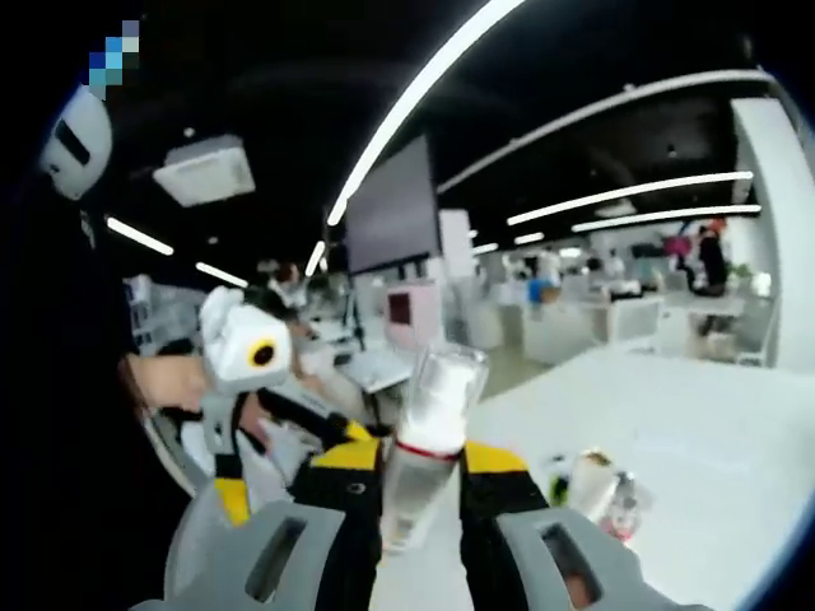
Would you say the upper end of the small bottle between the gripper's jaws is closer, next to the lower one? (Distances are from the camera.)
Yes.
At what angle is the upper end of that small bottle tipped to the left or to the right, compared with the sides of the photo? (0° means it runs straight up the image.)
16 deg to the right.
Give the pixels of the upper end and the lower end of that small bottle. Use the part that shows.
452,343 and 392,552
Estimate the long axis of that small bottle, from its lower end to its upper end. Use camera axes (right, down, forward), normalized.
[0.20, -0.97, -0.11]
